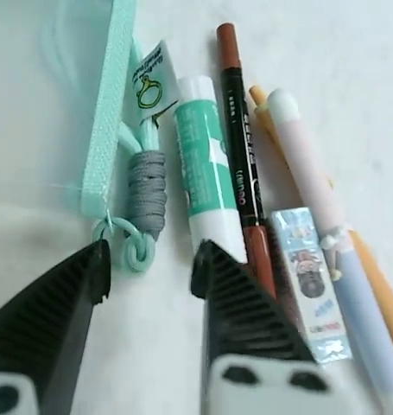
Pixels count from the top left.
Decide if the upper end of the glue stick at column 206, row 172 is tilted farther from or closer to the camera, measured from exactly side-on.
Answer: farther
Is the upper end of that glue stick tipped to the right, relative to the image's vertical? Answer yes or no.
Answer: no
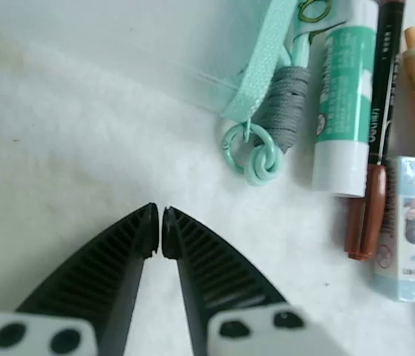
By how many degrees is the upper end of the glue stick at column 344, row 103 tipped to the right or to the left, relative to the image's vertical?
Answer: 6 degrees right
